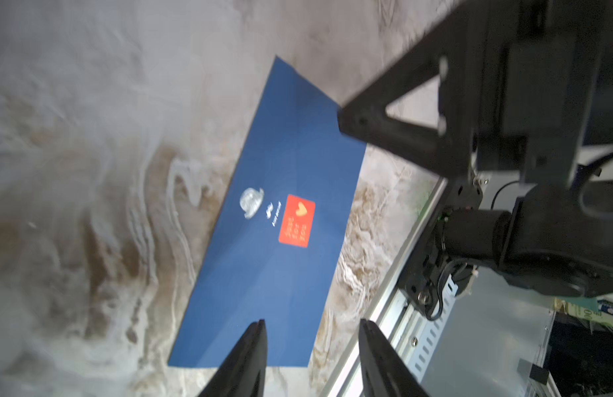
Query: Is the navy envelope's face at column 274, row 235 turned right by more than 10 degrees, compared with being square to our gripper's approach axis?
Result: yep
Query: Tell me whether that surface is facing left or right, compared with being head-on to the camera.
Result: right
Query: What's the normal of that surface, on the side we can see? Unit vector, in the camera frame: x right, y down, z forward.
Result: x=0.49, y=-0.01, z=-0.87
